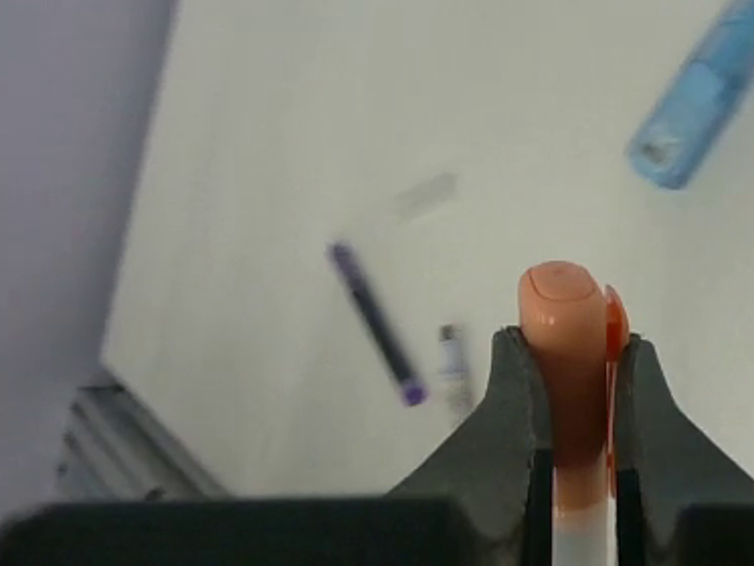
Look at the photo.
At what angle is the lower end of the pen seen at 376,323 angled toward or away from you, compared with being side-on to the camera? Toward me by 36 degrees.
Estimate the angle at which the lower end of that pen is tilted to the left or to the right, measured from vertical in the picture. To the right by 28 degrees.
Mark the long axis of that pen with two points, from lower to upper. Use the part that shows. 418,403 and 334,243
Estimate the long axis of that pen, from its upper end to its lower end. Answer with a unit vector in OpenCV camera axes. x=0.37, y=0.69, z=-0.62
